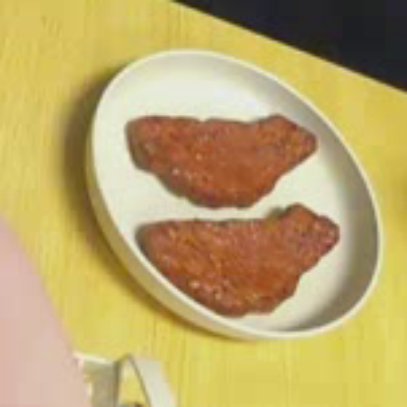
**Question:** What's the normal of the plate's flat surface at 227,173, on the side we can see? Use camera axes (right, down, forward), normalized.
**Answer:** (0.50, -0.49, -0.71)

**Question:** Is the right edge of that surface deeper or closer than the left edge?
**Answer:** Deeper

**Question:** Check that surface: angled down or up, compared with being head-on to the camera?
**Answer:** Up

